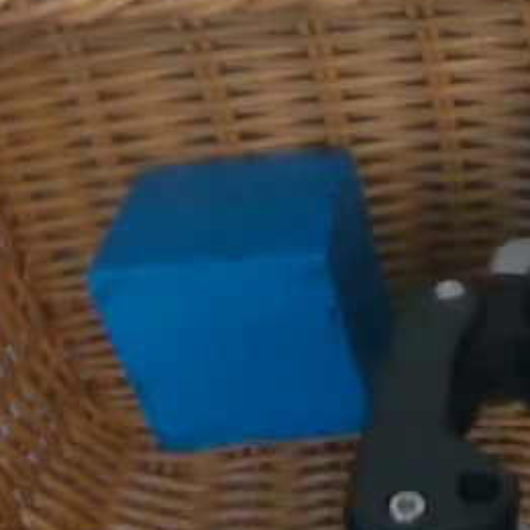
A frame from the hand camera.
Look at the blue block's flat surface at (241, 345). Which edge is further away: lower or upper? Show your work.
Normal (right, down, forward): (-0.17, 0.54, -0.82)
Result: Lower
